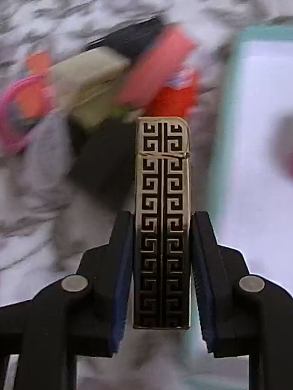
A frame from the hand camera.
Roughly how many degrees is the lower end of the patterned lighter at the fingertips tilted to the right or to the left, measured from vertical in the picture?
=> 1° left.
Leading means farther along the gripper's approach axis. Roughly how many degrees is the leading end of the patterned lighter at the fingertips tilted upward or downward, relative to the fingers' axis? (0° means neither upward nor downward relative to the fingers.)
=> 57° up.
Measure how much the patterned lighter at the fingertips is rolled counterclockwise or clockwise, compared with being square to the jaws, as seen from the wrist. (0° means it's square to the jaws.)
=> 1° CW.
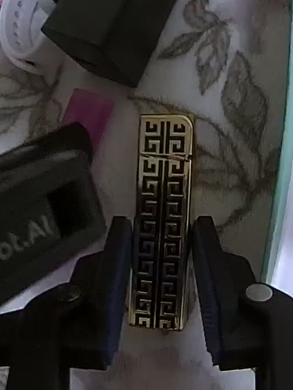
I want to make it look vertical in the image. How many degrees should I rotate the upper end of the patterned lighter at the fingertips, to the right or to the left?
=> Turn it 4° left.
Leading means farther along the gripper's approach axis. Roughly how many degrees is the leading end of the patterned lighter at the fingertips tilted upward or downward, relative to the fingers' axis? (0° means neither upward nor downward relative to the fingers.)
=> 65° up.
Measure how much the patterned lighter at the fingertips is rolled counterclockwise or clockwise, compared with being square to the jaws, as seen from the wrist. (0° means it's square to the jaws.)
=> 4° CW.
